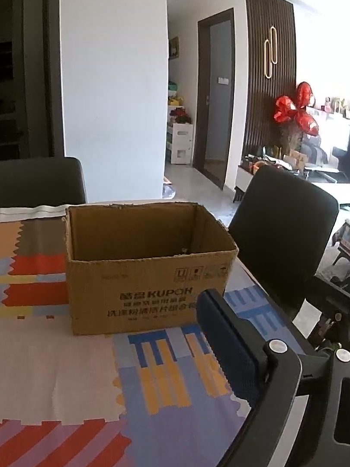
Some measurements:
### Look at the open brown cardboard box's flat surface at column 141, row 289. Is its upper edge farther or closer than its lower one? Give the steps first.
Normal (right, down, forward): x=0.30, y=0.55, z=-0.78
Result: Closer.

